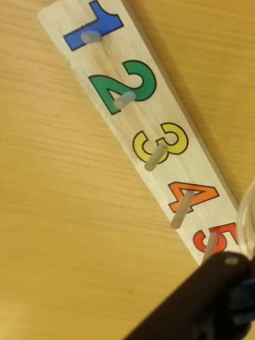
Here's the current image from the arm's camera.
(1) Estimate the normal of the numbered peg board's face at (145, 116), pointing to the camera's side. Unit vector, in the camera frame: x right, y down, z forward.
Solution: [-0.33, 0.43, -0.84]
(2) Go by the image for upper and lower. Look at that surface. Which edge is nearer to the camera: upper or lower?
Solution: Upper
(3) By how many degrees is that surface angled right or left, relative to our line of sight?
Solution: Left by 19 deg
